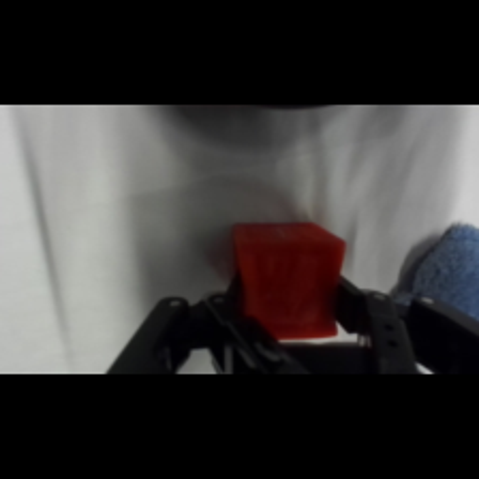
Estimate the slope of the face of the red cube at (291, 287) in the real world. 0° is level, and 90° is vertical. 3°
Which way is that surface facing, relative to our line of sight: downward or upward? Downward
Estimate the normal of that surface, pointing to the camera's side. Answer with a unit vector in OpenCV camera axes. (0.05, 0.18, -0.98)
